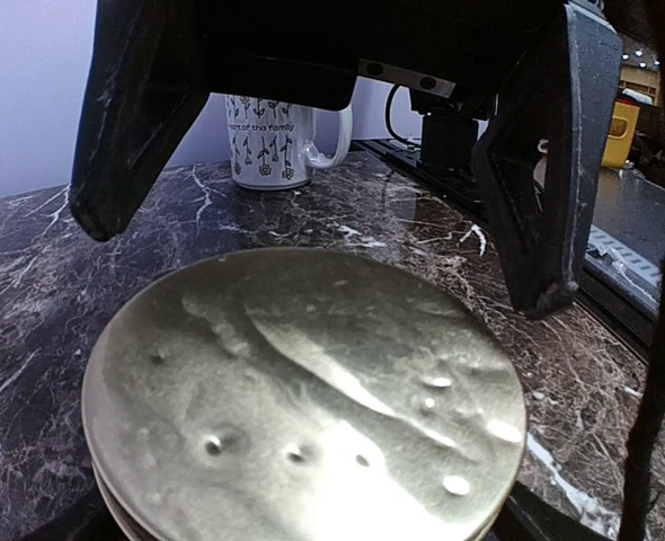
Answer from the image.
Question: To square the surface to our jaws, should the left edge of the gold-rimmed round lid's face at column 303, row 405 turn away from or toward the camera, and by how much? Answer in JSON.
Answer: {"turn": "away", "degrees": 4}

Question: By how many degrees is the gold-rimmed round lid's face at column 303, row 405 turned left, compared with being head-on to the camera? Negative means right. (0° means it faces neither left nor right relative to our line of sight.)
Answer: -5

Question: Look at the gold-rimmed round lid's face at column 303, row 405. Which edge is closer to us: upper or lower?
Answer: the lower edge

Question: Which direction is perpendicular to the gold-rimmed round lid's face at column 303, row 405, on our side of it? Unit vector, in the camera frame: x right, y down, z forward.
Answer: (0.10, -0.83, -0.55)

